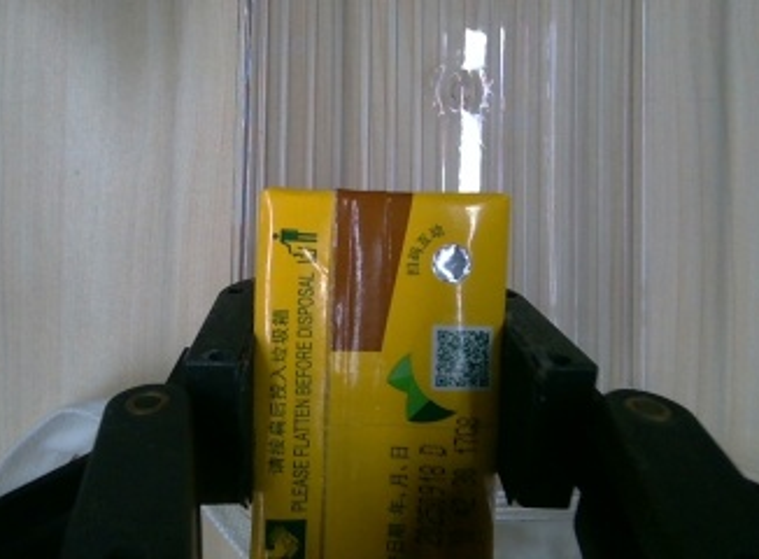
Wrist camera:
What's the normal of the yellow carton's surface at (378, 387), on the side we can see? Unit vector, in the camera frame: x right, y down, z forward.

x=0.13, y=-0.01, z=-0.99

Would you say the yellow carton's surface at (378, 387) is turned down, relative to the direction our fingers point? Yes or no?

no

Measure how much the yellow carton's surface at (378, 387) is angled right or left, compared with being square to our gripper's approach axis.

0°

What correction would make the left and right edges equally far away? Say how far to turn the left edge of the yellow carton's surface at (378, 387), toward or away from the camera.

turn it 7° away from the camera

